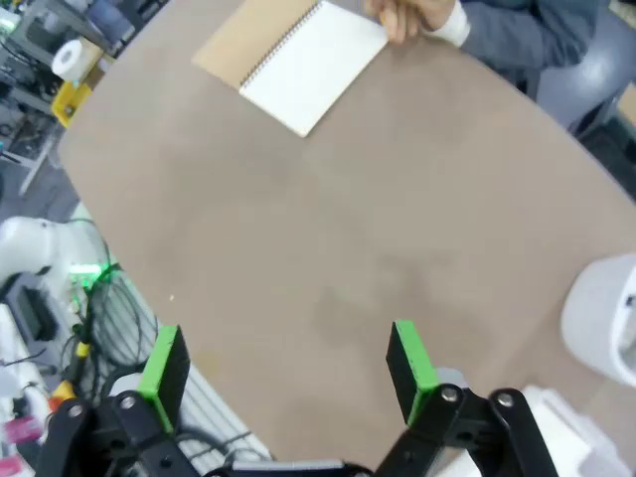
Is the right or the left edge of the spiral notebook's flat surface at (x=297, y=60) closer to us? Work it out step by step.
Normal (right, down, forward): [-0.26, -0.12, -0.96]
Result: The right edge.
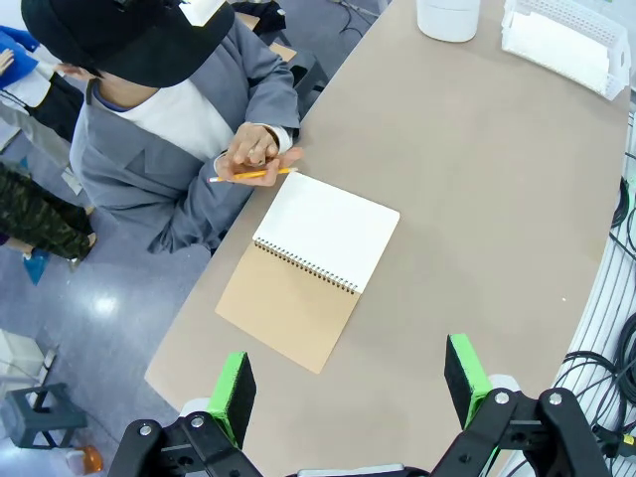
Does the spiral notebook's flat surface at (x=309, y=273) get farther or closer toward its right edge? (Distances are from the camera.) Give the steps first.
Normal (right, down, forward): [-0.23, -0.27, -0.93]
Result: Closer.
